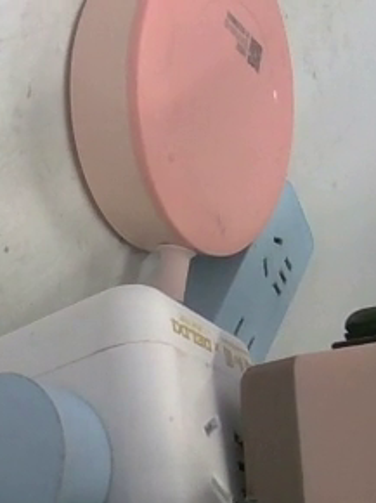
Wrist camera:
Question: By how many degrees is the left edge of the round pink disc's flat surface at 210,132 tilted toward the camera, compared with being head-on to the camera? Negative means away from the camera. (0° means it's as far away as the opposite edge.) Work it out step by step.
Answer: Normal (right, down, forward): [0.79, 0.07, -0.60]
Result: 54

